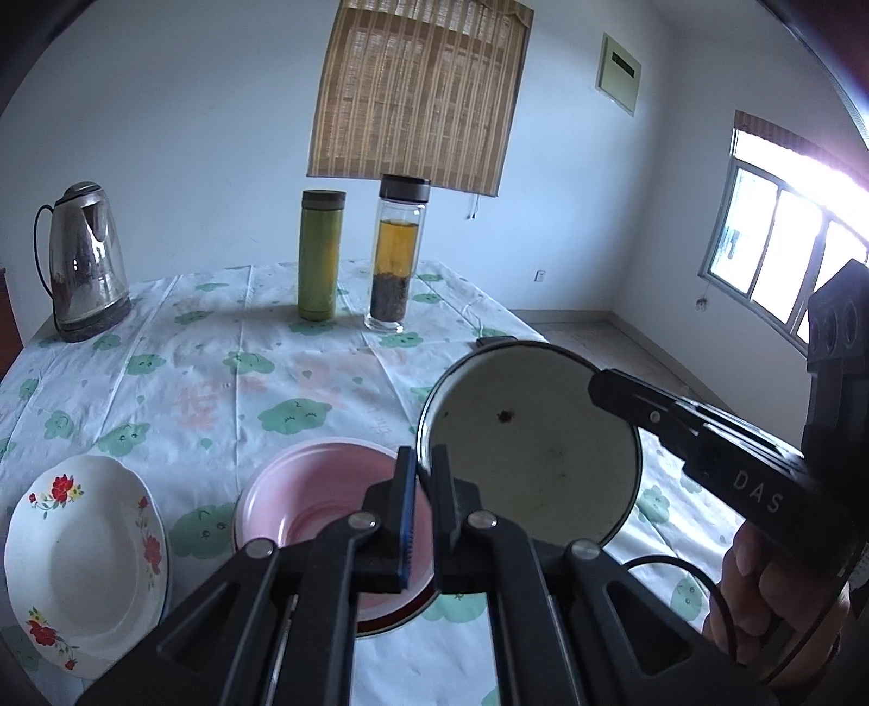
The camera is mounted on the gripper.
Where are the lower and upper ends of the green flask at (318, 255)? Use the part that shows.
(314, 321) and (326, 190)
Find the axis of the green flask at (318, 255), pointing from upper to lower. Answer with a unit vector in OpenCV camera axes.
(-0.21, 0.85, 0.48)
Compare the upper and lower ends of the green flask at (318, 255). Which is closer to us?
upper
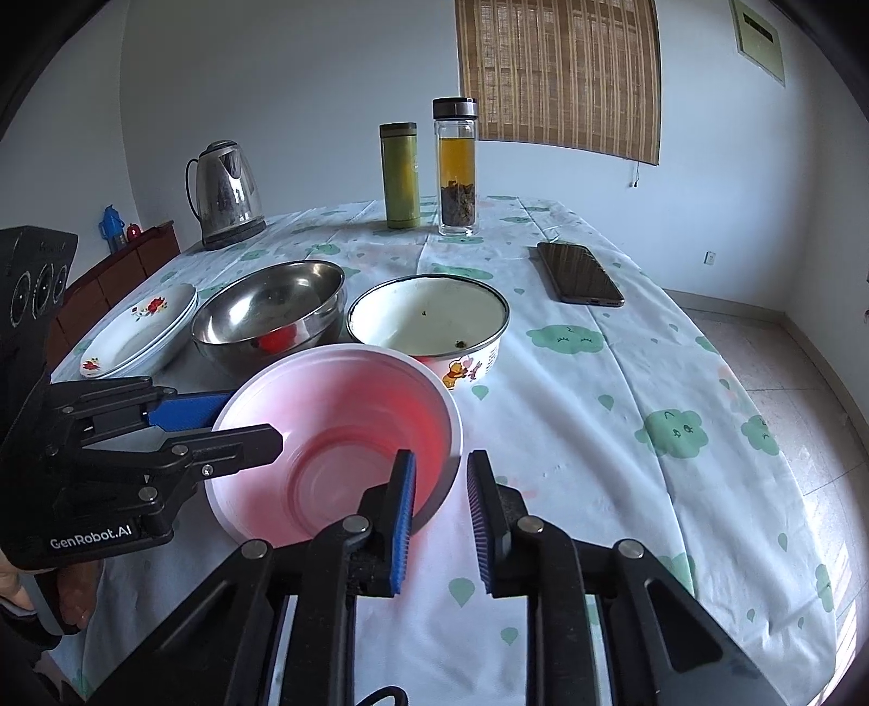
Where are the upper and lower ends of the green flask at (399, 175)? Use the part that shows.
(394, 122) and (404, 229)
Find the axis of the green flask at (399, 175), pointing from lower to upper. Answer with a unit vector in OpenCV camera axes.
(-0.06, -0.81, -0.58)
